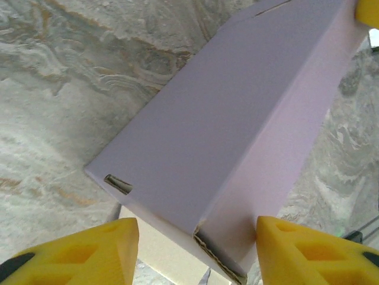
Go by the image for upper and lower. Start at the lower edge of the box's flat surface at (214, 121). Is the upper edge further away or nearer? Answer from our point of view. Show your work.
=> Normal (right, down, forward): [-0.54, -0.67, -0.50]
Result: further away
